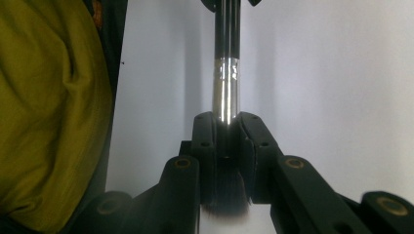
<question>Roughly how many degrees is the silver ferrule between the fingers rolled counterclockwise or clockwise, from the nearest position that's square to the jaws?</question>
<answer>1° CW</answer>
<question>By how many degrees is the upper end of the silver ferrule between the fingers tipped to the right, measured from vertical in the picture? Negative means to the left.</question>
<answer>2</answer>
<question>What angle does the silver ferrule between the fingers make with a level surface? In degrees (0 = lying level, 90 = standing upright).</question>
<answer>13°</answer>
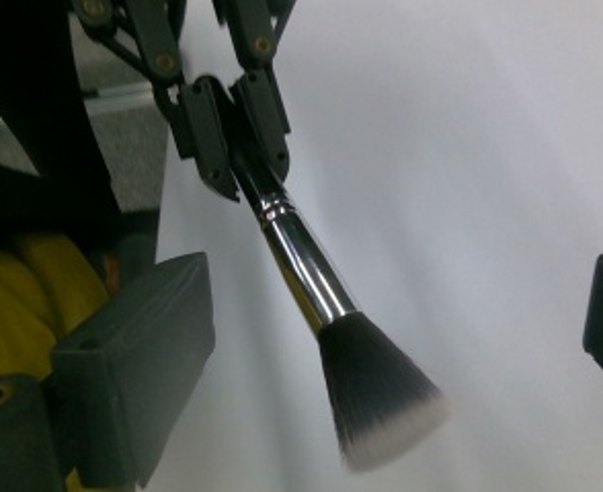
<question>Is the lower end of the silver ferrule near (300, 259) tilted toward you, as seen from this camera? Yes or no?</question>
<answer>Yes</answer>
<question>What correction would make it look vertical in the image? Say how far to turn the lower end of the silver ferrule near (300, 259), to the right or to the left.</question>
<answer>Turn it 28° left</answer>
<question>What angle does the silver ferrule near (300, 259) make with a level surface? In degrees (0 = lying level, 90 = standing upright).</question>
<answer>4°</answer>
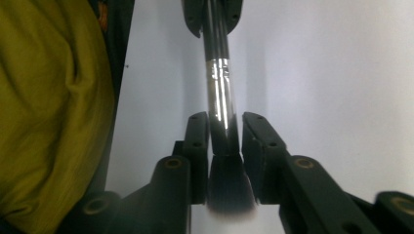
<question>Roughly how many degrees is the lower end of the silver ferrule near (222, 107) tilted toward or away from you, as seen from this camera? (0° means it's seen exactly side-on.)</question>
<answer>4° toward</answer>
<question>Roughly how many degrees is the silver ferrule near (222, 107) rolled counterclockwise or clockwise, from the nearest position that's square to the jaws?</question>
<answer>8° CCW</answer>
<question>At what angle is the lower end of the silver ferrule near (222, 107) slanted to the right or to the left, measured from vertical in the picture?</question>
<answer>8° right</answer>
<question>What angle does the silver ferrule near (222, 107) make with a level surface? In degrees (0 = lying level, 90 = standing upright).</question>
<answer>5°</answer>
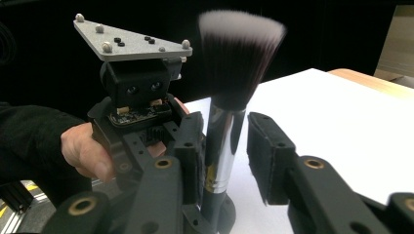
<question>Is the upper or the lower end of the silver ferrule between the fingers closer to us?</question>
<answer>Upper</answer>
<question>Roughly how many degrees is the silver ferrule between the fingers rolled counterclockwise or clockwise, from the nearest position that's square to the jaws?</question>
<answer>6° CW</answer>
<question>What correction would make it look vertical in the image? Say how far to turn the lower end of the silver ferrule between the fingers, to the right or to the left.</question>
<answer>Turn it 10° right</answer>
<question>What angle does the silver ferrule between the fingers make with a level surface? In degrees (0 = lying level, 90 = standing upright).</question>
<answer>73°</answer>
